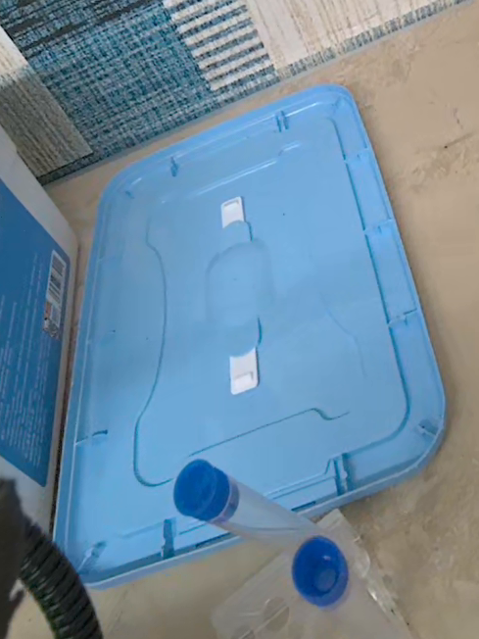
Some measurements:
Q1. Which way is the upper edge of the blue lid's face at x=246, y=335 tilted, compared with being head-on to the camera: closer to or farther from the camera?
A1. farther

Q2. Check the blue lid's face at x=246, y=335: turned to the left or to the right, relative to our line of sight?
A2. left

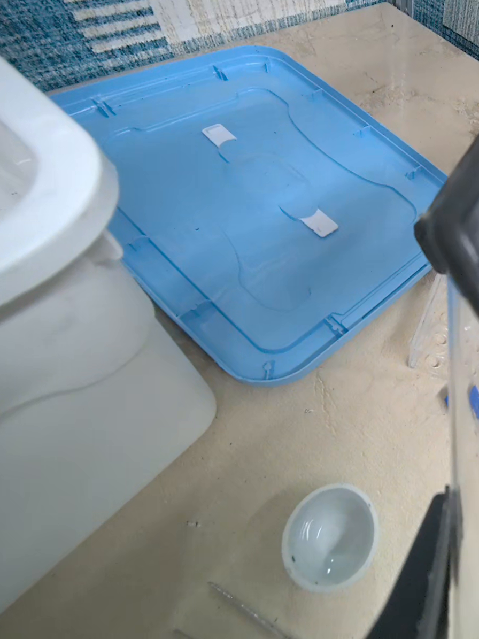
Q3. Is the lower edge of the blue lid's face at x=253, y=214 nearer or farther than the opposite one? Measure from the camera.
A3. nearer

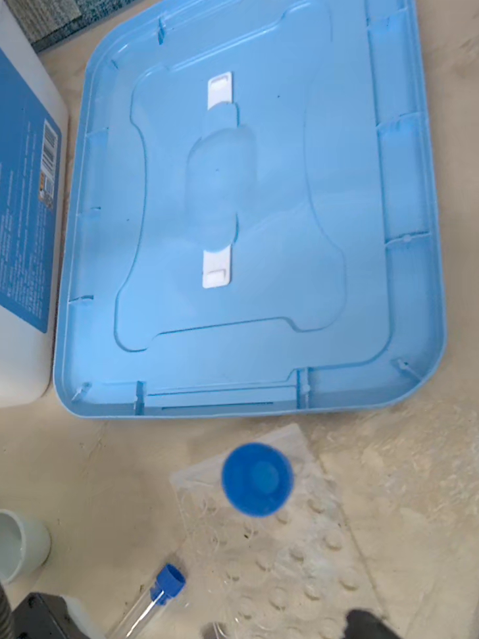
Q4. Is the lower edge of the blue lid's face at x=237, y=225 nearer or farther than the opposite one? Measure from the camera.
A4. nearer

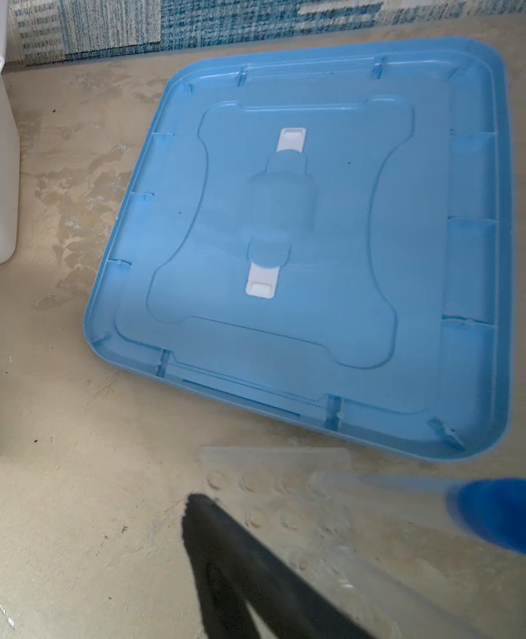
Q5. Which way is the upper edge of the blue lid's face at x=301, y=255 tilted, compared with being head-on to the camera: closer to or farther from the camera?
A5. farther

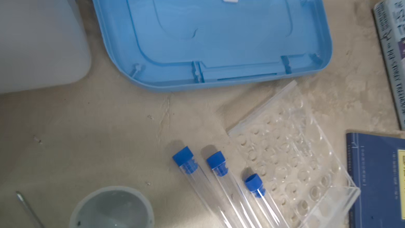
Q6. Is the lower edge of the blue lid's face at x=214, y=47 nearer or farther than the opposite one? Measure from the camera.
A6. nearer

